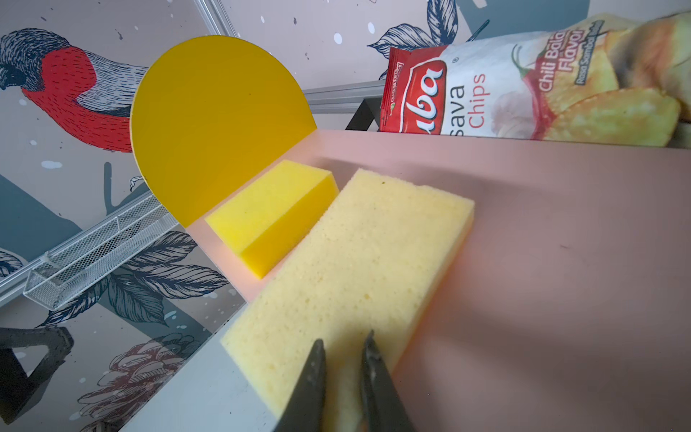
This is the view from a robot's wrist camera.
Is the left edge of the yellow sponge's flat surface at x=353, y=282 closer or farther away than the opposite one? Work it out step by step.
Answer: Normal (right, down, forward): [-0.26, -0.64, -0.72]
Result: Farther away
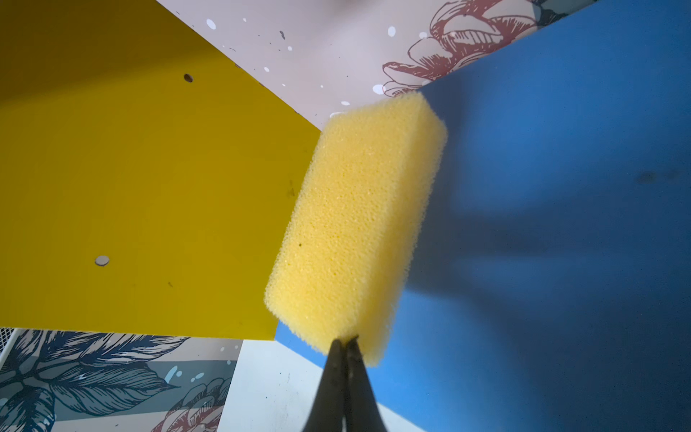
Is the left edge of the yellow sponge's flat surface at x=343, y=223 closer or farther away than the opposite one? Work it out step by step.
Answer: Normal (right, down, forward): [-0.59, -0.33, -0.74]
Result: Farther away
